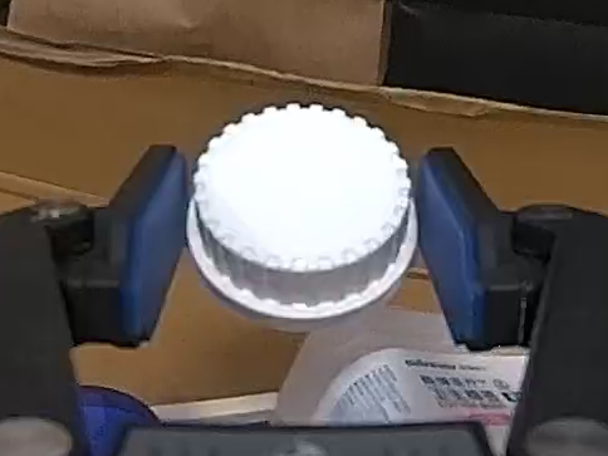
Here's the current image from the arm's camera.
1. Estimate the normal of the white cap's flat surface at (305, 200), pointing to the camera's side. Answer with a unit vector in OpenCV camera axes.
x=0.04, y=-0.59, z=-0.80
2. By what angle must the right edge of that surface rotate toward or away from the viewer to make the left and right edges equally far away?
Turn it toward the viewer by 3 deg
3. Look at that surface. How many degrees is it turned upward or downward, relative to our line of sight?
Up by 38 deg
